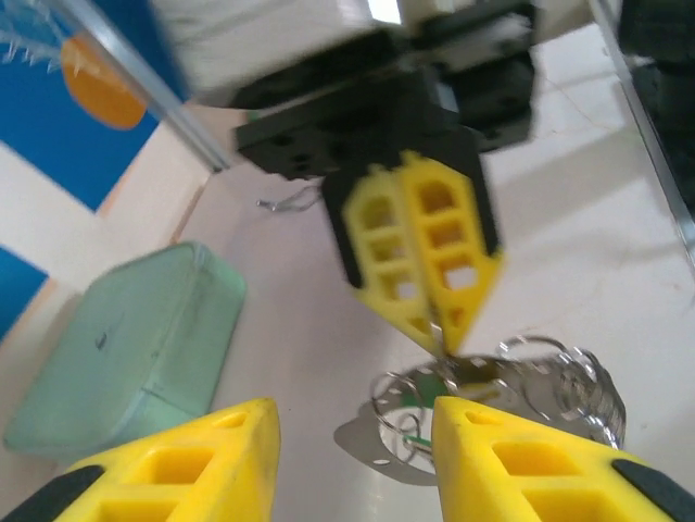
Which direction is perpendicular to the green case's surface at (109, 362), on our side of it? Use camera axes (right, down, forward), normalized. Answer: (-0.48, -0.59, -0.65)
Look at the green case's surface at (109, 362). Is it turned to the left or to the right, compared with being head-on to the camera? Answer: left
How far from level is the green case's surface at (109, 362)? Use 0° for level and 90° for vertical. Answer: 1 deg
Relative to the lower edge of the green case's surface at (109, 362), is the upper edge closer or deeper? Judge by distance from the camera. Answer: deeper
